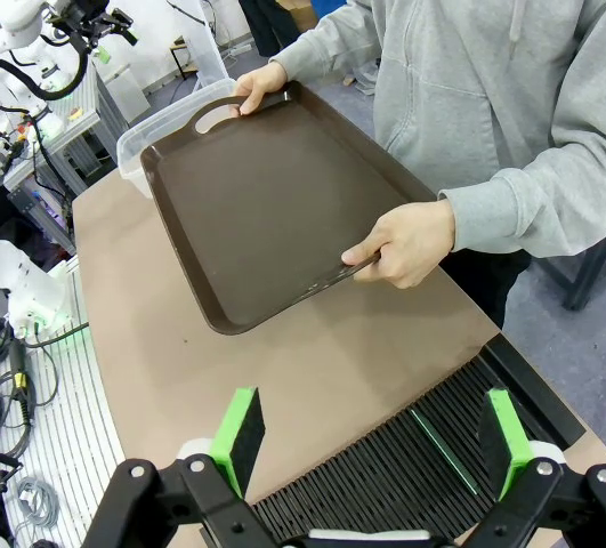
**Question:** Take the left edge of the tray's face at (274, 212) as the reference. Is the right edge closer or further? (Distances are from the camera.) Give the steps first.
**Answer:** Normal (right, down, forward): x=-0.13, y=-0.55, z=-0.82
Result: Closer.

